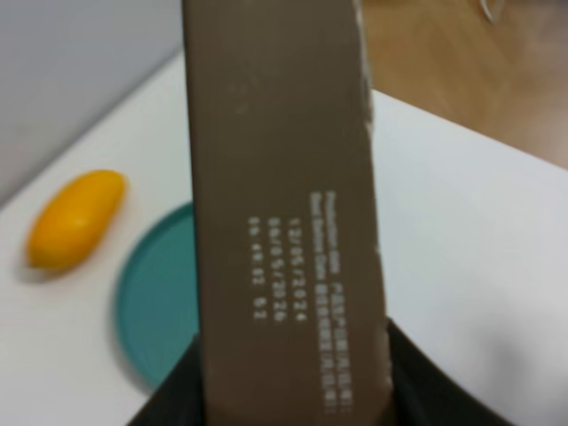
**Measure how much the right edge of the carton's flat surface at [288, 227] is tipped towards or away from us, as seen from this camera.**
0 deg

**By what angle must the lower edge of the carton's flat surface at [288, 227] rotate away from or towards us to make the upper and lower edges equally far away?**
turn it 2 deg away from us

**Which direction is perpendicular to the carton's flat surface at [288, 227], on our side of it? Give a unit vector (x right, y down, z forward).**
[-0.02, -0.07, -1.00]

